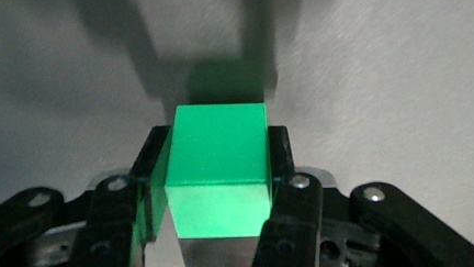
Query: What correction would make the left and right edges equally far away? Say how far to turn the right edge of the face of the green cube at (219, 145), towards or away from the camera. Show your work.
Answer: Normal (right, down, forward): x=-0.01, y=-0.63, z=-0.78
Result: Turn it away from the camera by 2°
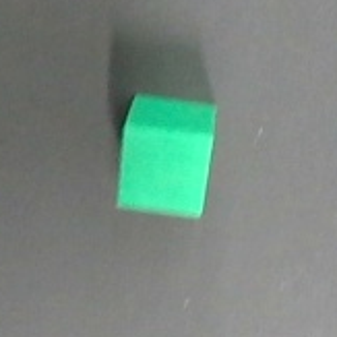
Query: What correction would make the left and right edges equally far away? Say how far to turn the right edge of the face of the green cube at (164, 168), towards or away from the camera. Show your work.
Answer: Normal (right, down, forward): x=-0.11, y=0.40, z=-0.91
Result: Turn it away from the camera by 7°
